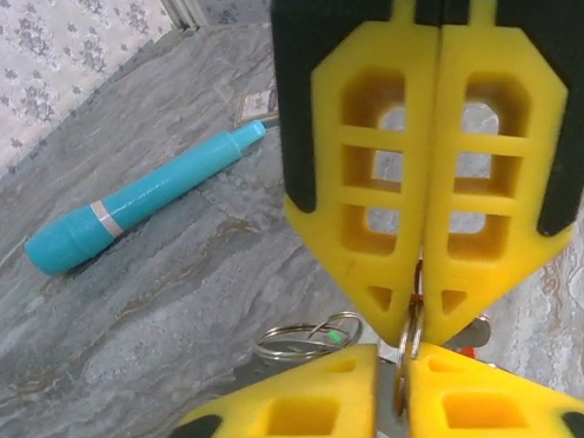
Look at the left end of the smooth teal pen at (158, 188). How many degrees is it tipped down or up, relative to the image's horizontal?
down by 31°
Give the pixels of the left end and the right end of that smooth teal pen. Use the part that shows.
(32, 262) and (263, 126)
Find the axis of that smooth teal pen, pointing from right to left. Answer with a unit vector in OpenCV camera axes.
[-0.80, 0.56, -0.22]
